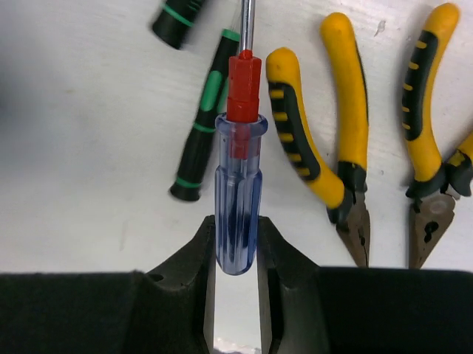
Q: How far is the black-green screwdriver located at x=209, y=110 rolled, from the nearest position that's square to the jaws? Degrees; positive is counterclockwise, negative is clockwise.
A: -20
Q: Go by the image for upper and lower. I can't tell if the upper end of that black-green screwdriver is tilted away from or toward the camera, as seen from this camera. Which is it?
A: toward
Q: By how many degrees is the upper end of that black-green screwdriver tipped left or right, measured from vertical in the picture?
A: 16 deg right
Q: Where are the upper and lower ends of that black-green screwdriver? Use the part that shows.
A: x=238, y=10 and x=183, y=200
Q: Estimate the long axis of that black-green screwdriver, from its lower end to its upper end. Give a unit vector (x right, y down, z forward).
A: x=0.31, y=-0.85, z=-0.43
